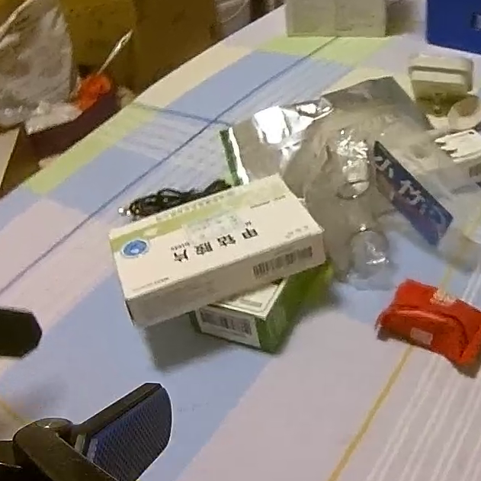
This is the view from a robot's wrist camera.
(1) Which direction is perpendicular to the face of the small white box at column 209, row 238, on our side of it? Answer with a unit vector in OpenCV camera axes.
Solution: (-0.16, -0.77, -0.61)
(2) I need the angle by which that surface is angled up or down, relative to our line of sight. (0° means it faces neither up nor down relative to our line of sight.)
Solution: 52° up
